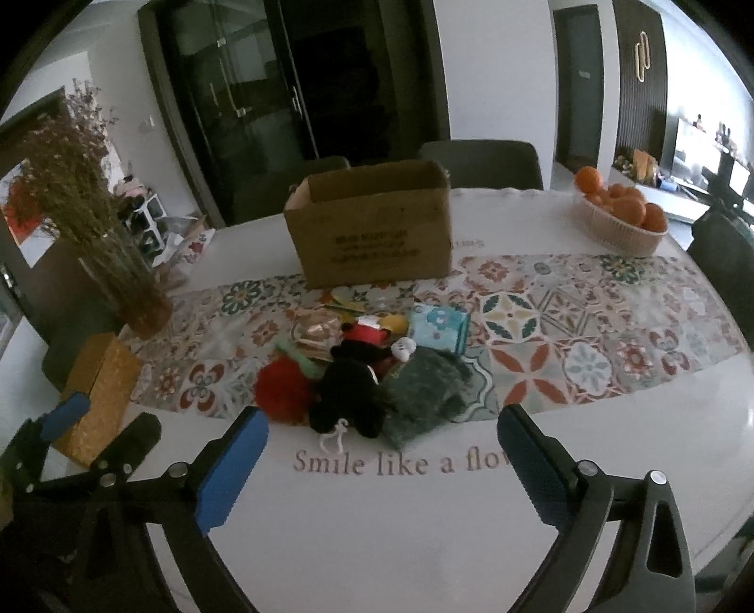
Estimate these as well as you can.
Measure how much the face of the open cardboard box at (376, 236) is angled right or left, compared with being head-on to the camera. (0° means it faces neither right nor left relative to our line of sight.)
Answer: Left by 4 deg
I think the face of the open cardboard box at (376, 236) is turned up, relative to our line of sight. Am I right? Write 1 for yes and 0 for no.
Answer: 0
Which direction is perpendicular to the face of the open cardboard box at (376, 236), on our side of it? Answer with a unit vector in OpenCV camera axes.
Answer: x=-0.05, y=0.73, z=-0.69
